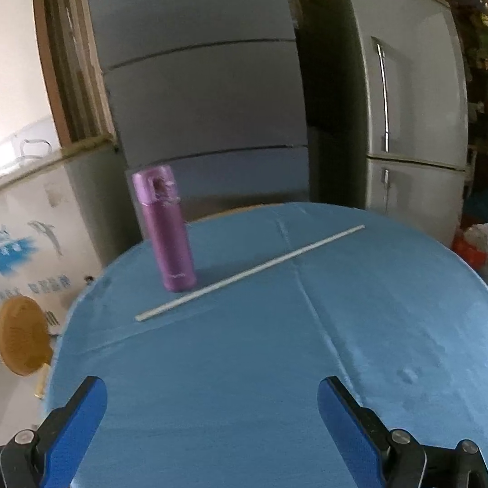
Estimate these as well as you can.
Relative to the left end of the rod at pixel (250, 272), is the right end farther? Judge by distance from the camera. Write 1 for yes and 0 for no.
1
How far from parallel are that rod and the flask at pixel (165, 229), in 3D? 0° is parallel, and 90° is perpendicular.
90°
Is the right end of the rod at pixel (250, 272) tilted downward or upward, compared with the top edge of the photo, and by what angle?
22° upward
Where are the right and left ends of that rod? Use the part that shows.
(364, 225) and (135, 320)
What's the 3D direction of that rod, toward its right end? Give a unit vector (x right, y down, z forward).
[0.84, -0.31, 0.44]
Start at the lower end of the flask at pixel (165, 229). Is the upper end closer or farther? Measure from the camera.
Closer
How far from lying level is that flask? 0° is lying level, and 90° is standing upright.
88°
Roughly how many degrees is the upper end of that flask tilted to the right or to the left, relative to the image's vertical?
13° to the left
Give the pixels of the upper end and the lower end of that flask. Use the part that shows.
(151, 166) and (181, 291)
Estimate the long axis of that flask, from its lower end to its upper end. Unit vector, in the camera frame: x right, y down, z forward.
[-0.06, -0.87, -0.49]
